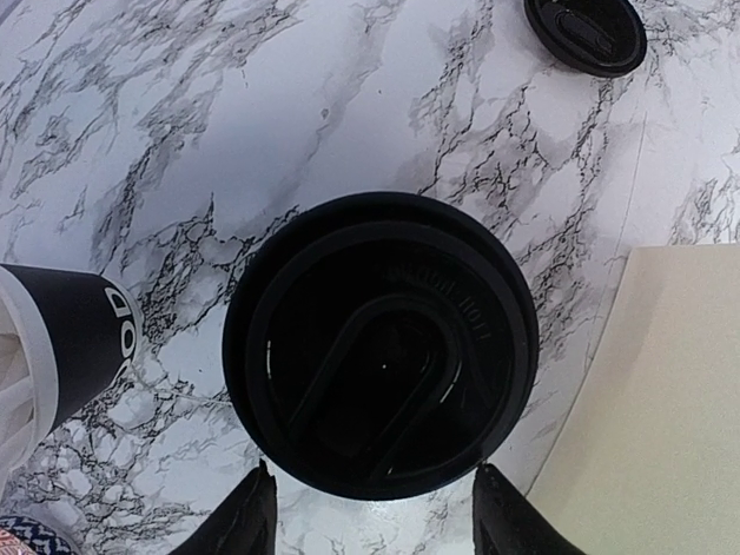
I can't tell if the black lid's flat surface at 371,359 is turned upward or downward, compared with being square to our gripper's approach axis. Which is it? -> Upward
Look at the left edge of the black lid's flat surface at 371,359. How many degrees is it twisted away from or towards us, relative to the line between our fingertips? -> 6° towards us
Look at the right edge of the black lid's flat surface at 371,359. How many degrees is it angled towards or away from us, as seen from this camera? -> 5° away from us
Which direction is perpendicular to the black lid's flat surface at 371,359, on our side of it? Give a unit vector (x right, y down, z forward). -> [0.09, 0.00, -1.00]
